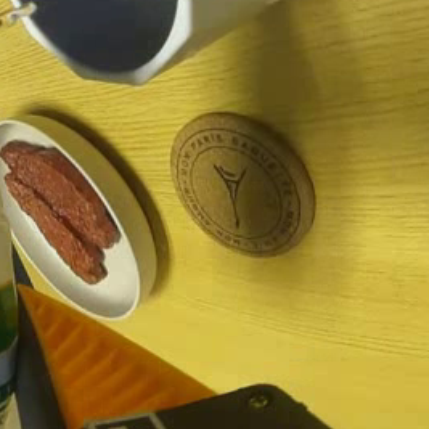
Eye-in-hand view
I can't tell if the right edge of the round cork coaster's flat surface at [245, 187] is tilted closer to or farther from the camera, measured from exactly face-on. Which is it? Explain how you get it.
Normal (right, down, forward): (-0.65, 0.49, -0.59)
Result: Closer
